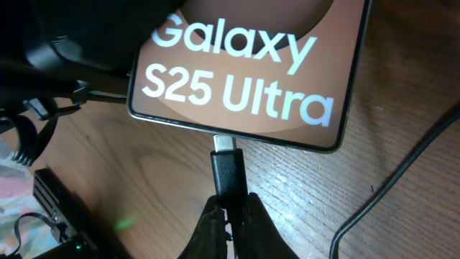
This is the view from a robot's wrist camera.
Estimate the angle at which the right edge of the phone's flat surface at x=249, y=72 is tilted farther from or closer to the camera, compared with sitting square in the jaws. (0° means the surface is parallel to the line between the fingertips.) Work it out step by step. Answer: Normal (right, down, forward): x=-0.13, y=0.04, z=-0.99
Line between the fingertips: x=1.00, y=0.01, z=0.00
Result: Closer by 8°.
